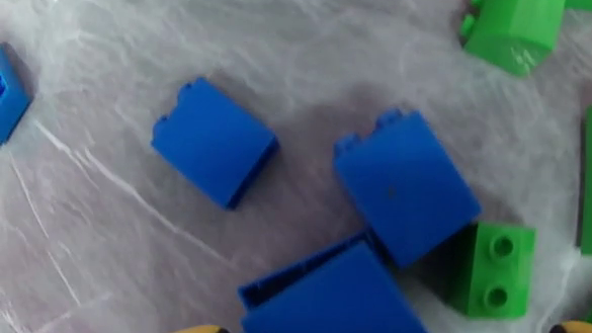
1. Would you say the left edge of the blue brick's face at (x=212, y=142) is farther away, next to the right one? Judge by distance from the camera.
Yes
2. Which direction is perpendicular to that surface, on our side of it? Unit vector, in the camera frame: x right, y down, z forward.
(-0.10, -0.14, -0.98)
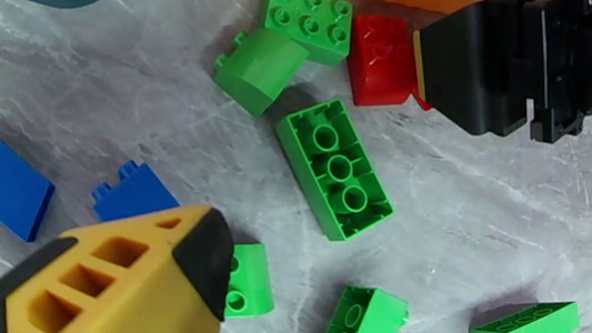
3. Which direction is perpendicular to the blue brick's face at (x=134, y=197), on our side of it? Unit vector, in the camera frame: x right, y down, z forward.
(0.32, -0.17, -0.93)
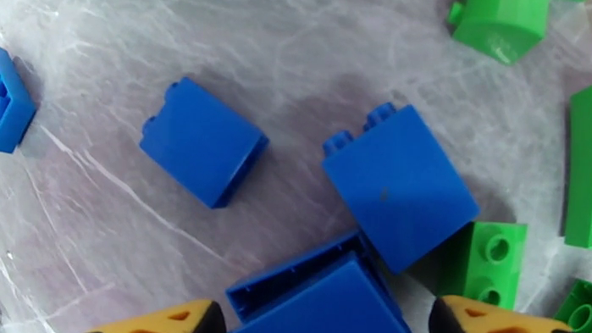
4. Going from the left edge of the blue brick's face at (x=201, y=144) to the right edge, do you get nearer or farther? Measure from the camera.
Nearer
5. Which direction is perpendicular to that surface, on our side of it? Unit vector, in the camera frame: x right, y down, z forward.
(-0.12, -0.07, -0.99)
